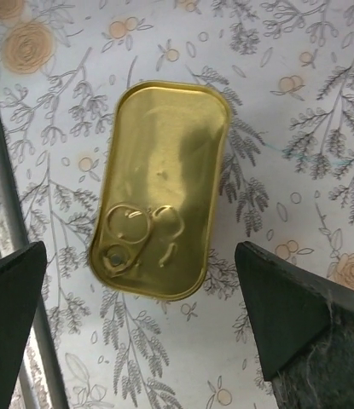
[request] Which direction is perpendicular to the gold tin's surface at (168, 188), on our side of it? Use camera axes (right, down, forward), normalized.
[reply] x=-0.07, y=-0.11, z=-0.99
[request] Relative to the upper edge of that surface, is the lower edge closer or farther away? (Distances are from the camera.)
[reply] closer
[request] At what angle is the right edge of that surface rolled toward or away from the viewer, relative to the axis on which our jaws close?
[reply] 9° toward
